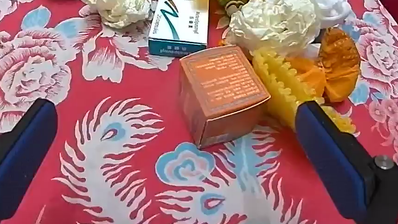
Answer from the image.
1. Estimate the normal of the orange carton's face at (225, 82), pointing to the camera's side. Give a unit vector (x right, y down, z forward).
(0.11, -0.52, -0.85)
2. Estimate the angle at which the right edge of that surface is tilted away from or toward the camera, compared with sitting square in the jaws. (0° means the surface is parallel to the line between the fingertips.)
2° away
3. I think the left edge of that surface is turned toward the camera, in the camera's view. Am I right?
Yes
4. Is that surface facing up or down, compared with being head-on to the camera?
Up
